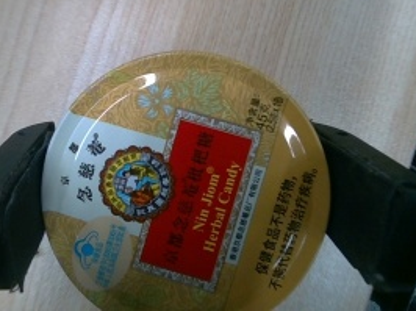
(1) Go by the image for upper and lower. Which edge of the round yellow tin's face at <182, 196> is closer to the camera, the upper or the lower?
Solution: the upper edge
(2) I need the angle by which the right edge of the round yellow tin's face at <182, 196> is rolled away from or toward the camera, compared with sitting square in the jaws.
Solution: 3° toward the camera
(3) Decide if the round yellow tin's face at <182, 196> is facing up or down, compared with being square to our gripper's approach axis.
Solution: up
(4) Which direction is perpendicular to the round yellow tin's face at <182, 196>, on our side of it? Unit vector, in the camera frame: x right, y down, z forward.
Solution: (0.15, 0.13, -0.98)
